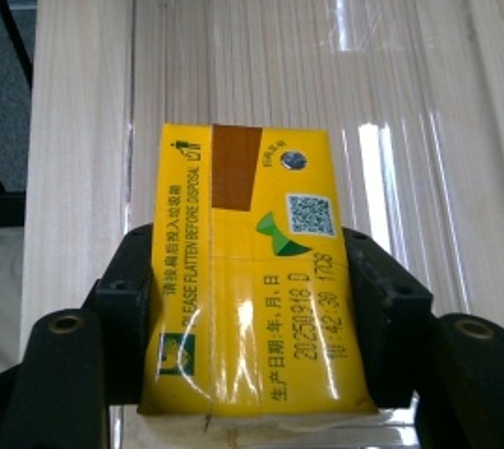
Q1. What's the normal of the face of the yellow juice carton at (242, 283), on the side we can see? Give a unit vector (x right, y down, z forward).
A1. x=0.12, y=-0.49, z=-0.86

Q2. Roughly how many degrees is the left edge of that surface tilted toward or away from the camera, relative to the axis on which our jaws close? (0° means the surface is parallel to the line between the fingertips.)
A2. Toward the camera by 1°

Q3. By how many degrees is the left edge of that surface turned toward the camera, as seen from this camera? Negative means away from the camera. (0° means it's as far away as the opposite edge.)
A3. 7

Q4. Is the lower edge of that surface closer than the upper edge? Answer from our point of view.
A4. Yep

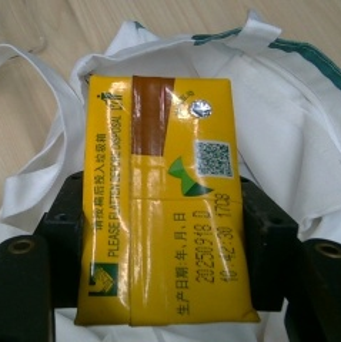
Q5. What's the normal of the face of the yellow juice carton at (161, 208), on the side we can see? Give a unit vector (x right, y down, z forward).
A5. x=0.11, y=-0.25, z=-0.96

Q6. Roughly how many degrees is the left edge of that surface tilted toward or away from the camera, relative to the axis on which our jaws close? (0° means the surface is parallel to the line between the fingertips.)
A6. Away from the camera by 2°

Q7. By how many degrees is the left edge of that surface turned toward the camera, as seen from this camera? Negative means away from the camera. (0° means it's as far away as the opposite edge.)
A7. 5

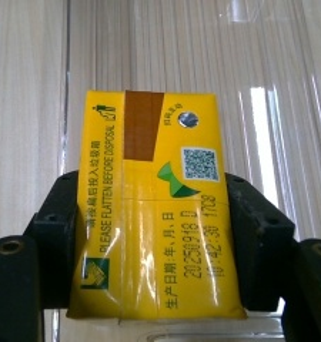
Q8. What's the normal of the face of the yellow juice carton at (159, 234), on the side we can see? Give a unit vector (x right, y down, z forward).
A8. x=0.15, y=-0.38, z=-0.91

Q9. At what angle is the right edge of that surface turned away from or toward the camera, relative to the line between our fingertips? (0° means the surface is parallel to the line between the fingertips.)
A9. Away from the camera by 1°

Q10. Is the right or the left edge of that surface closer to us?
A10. The left edge

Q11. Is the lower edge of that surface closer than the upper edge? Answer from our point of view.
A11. Yep

